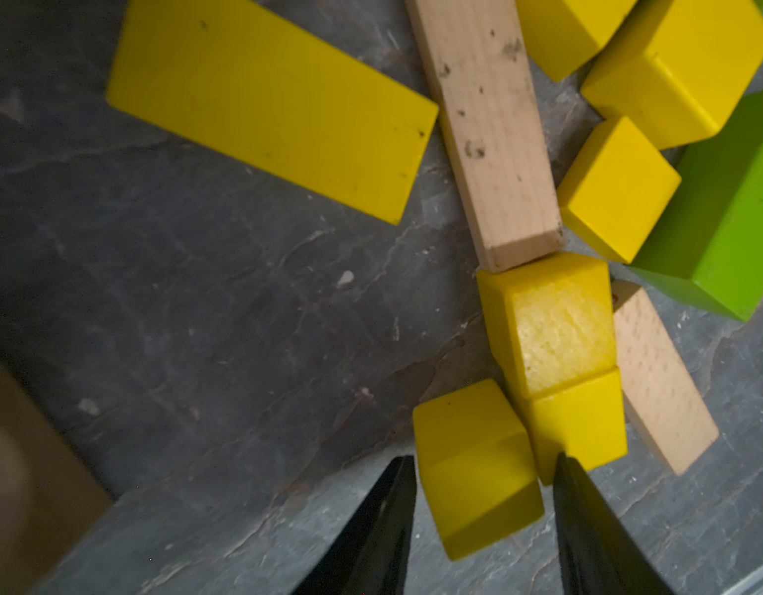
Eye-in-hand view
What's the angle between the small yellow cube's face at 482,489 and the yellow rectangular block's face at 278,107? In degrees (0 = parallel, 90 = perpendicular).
2 degrees
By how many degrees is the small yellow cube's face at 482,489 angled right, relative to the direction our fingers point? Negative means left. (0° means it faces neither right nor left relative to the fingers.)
15
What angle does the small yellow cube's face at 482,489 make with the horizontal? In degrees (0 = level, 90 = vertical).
3 degrees
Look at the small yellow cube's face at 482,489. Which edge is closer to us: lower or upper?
upper
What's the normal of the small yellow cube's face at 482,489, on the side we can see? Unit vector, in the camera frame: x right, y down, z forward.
x=-0.03, y=0.18, z=-0.98
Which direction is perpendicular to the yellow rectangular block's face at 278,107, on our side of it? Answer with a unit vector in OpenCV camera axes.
x=-0.06, y=0.17, z=-0.98
